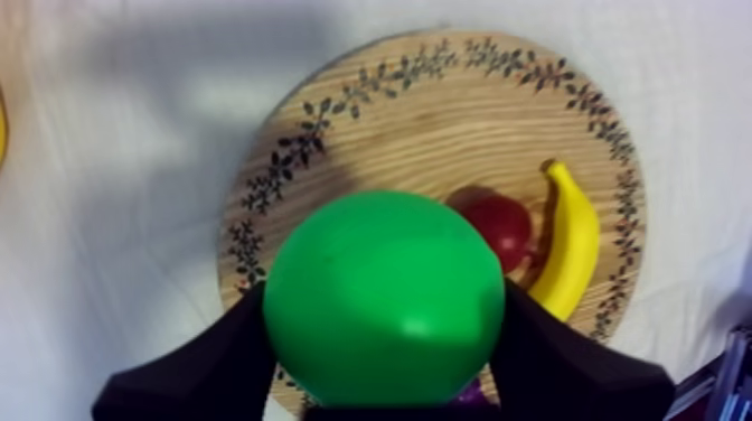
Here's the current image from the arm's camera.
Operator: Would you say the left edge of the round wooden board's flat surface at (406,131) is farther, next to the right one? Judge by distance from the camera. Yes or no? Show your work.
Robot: Normal (right, down, forward): (0.16, 0.37, -0.91)
Result: no
